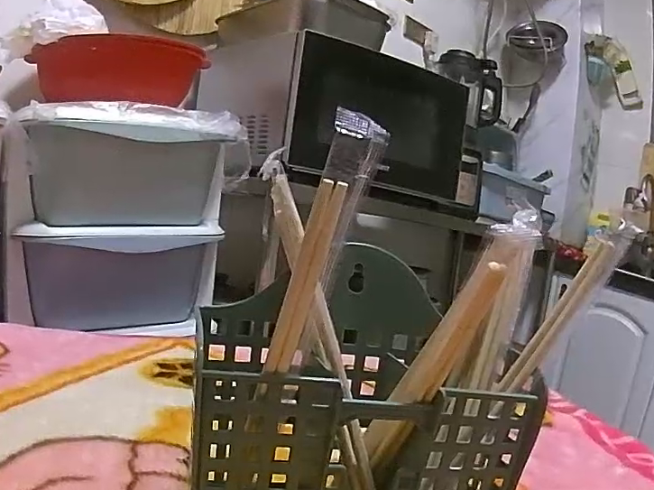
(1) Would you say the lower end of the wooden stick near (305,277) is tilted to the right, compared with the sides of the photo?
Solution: no
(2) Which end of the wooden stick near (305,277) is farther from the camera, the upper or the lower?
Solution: lower
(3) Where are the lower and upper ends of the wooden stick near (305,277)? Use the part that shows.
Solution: (275,374) and (335,180)
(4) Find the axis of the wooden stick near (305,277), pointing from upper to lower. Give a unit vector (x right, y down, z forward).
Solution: x=-0.30, y=0.92, z=0.26
